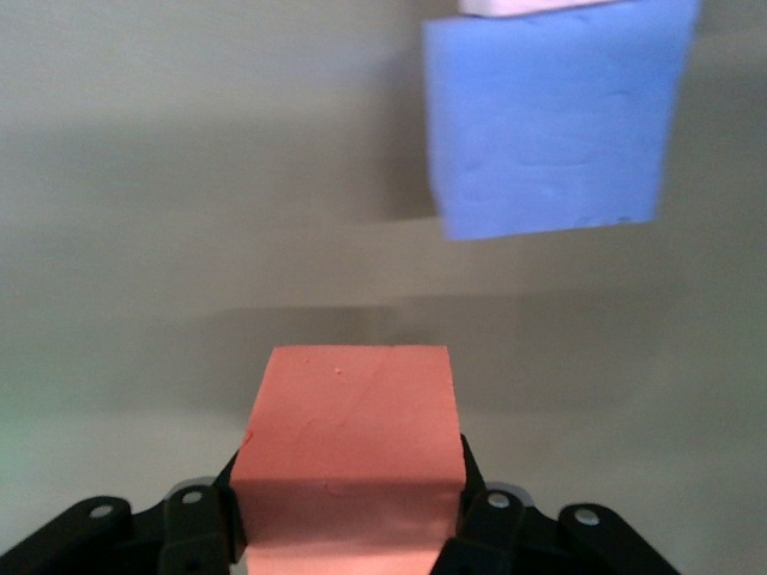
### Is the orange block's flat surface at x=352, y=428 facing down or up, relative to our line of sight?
Up.

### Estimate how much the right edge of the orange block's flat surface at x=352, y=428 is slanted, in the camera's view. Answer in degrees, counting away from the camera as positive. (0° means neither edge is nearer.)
-3

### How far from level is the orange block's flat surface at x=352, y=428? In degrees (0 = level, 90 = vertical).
88°.

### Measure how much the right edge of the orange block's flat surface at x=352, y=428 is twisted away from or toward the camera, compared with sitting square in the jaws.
Away from the camera by 1°.

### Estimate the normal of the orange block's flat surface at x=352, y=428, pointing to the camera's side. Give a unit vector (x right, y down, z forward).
(0.00, -0.88, -0.47)

